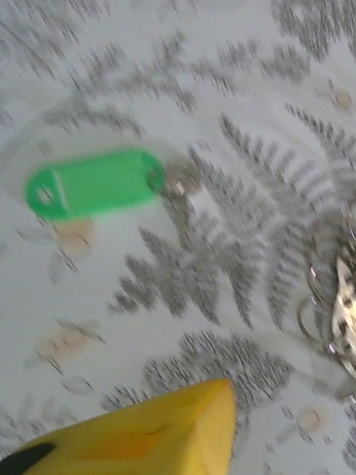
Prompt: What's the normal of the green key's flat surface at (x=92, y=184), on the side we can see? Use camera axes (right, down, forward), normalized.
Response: [-0.13, -0.07, -0.99]

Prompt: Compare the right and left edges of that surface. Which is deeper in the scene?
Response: The left edge.

